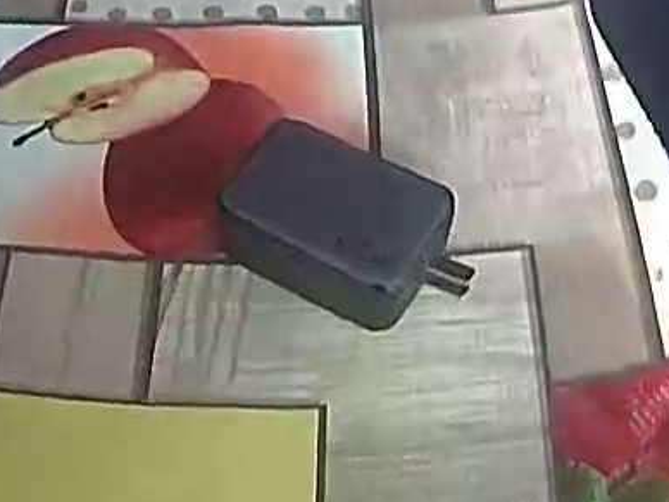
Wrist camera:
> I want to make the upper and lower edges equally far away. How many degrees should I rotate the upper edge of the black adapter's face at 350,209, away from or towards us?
Turn it 27 degrees towards us.
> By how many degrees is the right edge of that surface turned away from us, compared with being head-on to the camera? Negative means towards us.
2
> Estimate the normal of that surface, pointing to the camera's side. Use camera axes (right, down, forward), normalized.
(0.02, -0.42, -0.90)
